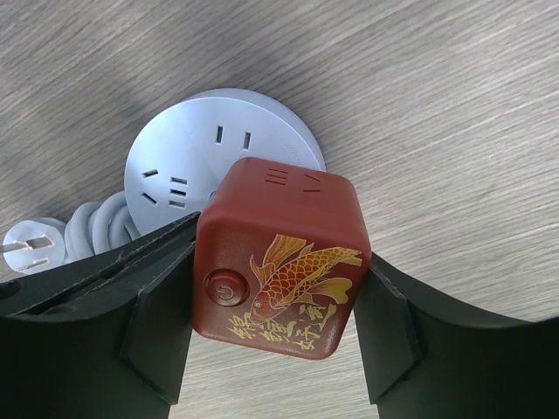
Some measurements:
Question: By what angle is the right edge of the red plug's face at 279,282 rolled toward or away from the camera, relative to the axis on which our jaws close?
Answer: toward by 4°

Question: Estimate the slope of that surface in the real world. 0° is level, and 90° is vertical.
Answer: 4°

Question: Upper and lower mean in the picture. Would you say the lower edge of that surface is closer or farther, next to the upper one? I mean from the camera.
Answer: farther

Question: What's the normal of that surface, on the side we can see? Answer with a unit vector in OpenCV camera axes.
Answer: x=-0.07, y=0.41, z=-0.91

